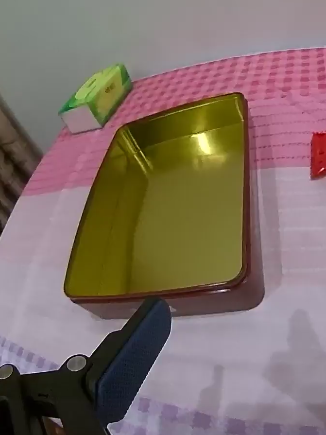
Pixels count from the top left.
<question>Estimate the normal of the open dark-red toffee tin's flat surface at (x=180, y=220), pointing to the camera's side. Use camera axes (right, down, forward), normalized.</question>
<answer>(-0.46, -0.54, -0.70)</answer>
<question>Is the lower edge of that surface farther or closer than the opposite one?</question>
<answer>Closer.</answer>
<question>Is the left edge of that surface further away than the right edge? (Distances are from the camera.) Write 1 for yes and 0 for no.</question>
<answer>1</answer>
